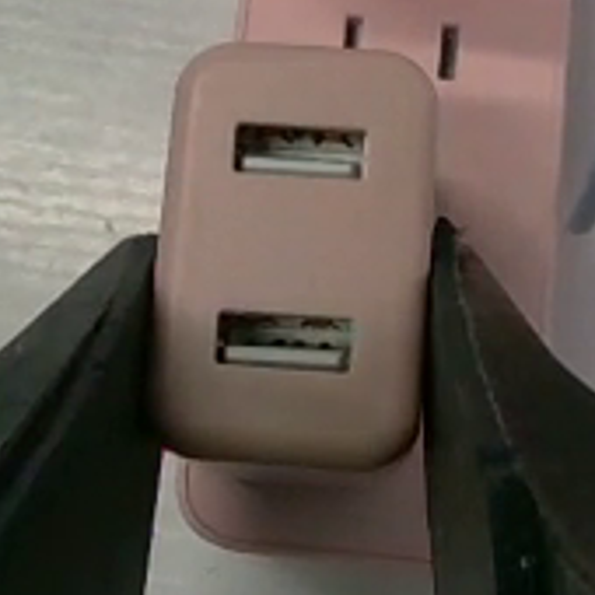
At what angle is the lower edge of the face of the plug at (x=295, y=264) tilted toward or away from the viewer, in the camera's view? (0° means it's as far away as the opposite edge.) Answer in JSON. {"direction": "toward", "degrees": 4}
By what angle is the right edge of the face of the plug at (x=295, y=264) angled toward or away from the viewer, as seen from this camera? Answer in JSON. {"direction": "toward", "degrees": 4}
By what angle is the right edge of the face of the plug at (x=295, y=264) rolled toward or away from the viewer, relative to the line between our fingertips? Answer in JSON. {"direction": "toward", "degrees": 1}
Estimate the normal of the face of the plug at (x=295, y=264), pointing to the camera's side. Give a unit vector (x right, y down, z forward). x=-0.07, y=-0.05, z=-1.00
